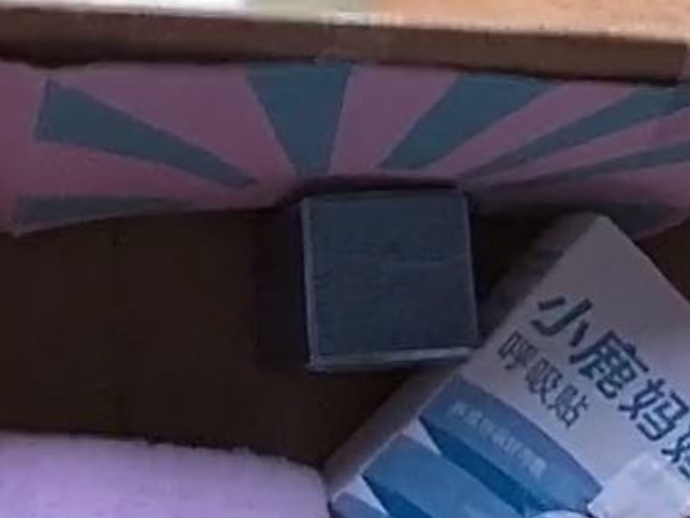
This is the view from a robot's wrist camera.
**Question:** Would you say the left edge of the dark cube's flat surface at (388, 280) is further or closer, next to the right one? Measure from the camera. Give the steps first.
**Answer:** Normal (right, down, forward): (0.31, -0.02, -0.95)
Result: closer

